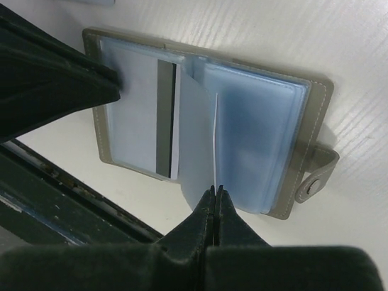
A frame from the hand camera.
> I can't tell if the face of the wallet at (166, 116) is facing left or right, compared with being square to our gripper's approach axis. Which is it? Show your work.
Normal (right, down, forward): [-0.47, 0.43, -0.78]
Fingers: [0.07, -0.73, 0.67]
Result: Left
